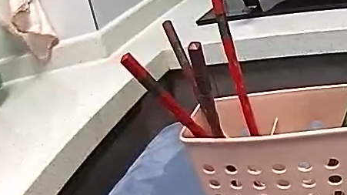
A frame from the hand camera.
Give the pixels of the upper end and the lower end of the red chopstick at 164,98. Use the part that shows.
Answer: 122,55 and 207,140
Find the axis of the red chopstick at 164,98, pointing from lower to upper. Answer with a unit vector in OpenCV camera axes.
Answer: x=-0.64, y=-0.62, z=-0.45
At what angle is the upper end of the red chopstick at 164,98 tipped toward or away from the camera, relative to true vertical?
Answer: Toward by 6 degrees.
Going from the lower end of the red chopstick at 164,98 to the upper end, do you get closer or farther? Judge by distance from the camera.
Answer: Closer.
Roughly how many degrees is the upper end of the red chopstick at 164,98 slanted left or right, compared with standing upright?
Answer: Left by 22 degrees.
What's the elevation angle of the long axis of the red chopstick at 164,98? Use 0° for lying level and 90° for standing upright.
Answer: 67 degrees.
